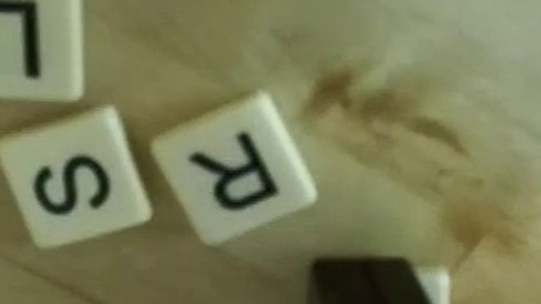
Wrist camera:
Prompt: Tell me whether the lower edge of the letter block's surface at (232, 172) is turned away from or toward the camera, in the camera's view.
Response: Away.

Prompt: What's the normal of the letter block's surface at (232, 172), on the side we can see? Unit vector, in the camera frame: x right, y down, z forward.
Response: [0.00, 0.40, -0.92]

